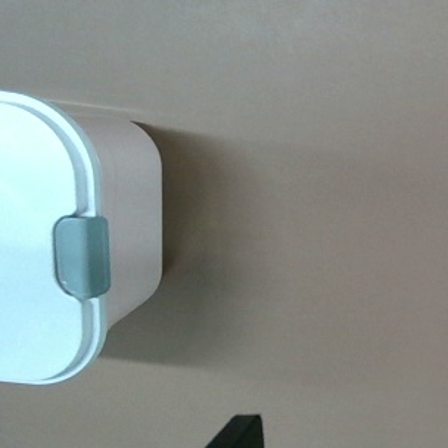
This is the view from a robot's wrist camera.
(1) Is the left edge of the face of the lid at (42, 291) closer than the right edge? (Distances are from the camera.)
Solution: no
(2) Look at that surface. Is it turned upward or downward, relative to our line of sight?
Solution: down
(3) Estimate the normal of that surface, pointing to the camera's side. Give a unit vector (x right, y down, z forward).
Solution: (-0.42, 0.20, -0.89)
